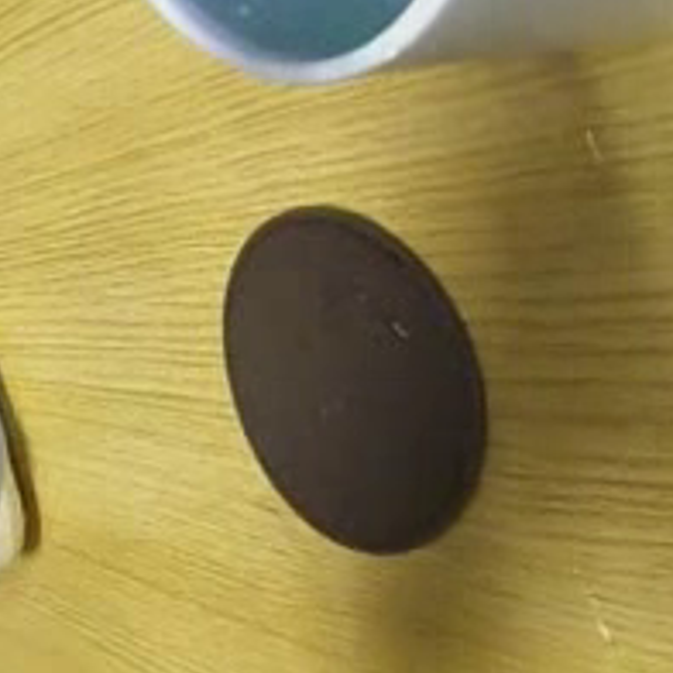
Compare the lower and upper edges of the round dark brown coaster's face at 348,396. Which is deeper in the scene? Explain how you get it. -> Normal (right, down, forward): (-0.66, 0.25, -0.70)
Result: the lower edge
